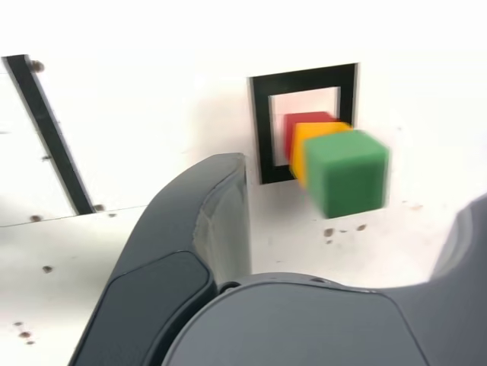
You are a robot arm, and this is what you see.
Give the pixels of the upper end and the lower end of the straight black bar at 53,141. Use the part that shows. 14,55 and 86,215
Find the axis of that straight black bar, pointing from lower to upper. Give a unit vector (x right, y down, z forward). [-0.12, -0.87, -0.47]
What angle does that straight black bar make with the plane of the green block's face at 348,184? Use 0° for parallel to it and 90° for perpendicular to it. 1 degree.
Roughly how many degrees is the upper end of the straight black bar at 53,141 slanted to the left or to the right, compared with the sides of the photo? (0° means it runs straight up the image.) Left by 24 degrees.
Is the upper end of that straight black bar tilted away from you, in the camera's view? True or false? False.
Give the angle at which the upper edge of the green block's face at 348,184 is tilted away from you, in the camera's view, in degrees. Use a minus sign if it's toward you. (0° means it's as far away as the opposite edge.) -32
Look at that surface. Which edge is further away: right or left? Right.
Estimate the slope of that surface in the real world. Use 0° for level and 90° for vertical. 1 degree.
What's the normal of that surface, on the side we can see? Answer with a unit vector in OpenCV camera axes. [0.13, 0.48, -0.87]
